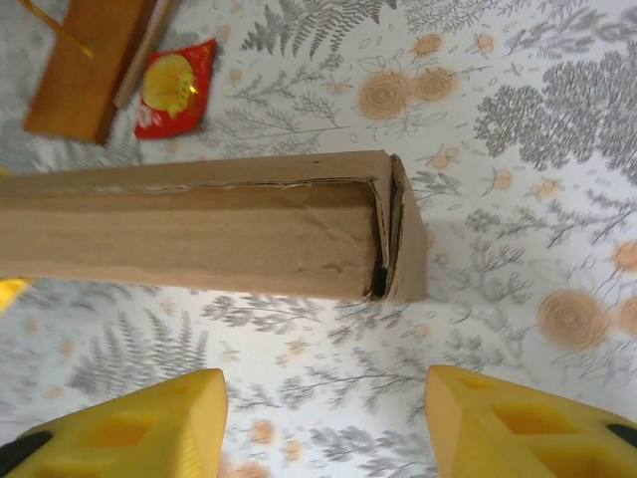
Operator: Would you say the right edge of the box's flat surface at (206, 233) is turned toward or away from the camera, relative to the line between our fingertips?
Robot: toward the camera
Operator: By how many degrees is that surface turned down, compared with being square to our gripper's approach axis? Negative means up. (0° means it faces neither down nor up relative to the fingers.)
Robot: -20
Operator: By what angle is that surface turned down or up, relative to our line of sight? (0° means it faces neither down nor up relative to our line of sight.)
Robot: 5° down
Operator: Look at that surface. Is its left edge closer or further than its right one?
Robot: further
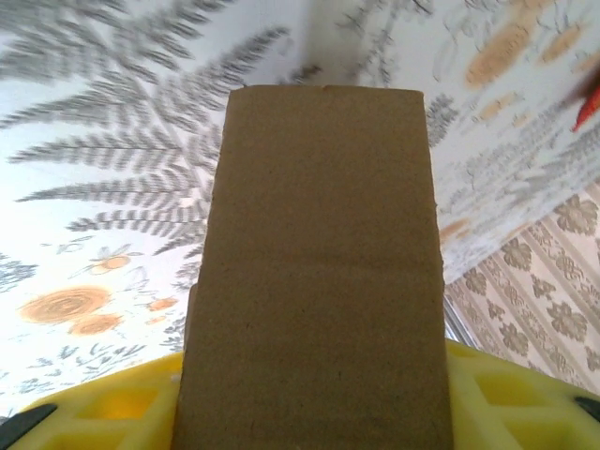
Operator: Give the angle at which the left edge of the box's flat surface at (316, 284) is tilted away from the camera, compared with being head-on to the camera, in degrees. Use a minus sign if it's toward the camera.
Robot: -4
